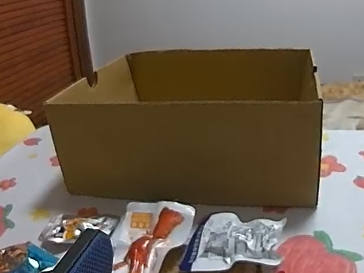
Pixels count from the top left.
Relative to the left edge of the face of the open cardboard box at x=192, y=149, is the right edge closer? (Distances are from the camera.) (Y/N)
Y
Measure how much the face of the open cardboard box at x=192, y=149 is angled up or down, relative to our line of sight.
31 deg down
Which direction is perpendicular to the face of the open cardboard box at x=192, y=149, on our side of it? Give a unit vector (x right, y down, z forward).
[-0.26, 0.47, -0.84]
